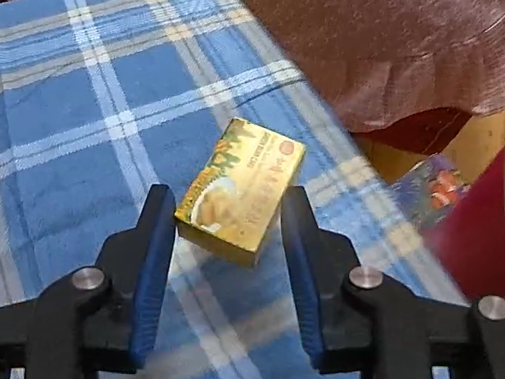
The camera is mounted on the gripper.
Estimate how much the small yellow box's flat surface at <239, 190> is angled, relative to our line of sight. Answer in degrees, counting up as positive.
26
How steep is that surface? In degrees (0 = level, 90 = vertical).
6 degrees.
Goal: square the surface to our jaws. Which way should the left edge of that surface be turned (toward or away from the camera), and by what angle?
Turn it 1 degree toward the camera.
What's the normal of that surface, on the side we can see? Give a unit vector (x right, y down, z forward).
(0.04, -0.43, -0.90)
